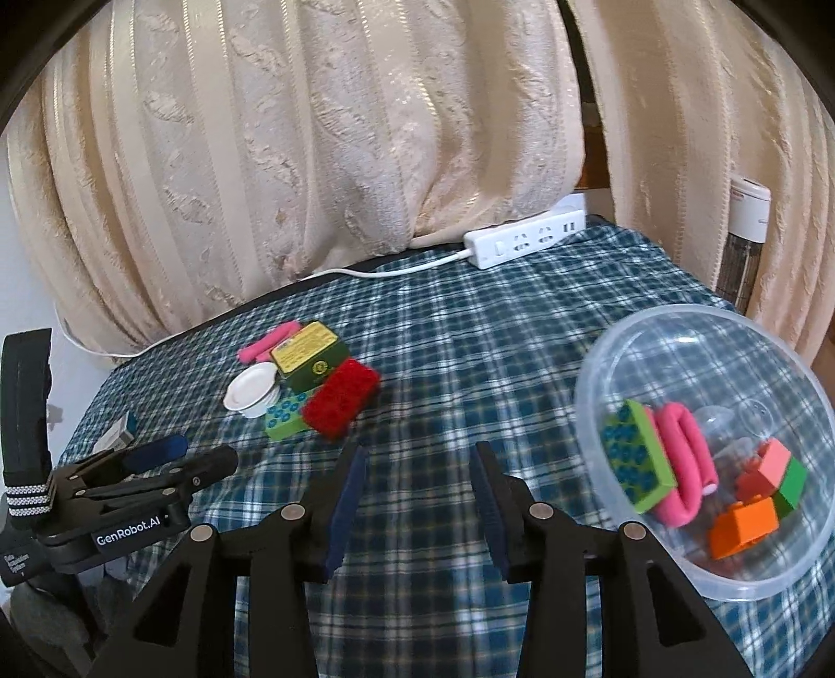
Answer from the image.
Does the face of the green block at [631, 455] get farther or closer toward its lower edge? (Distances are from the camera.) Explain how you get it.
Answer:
Normal (right, down, forward): x=-0.94, y=-0.33, z=-0.08
Result: closer
